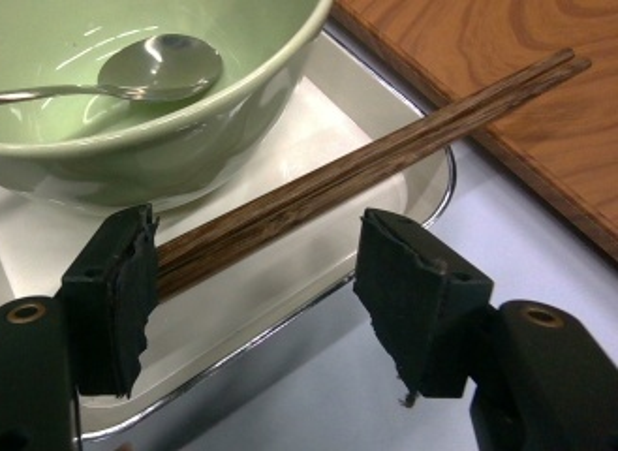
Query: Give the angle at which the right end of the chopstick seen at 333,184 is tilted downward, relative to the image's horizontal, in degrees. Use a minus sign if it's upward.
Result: -27
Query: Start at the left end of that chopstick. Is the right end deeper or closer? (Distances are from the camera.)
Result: deeper
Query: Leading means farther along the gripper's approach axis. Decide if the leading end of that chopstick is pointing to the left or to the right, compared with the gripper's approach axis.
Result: right
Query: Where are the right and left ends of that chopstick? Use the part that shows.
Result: 585,55 and 150,277
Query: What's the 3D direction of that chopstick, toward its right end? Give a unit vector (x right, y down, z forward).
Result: x=0.82, y=-0.44, z=0.37
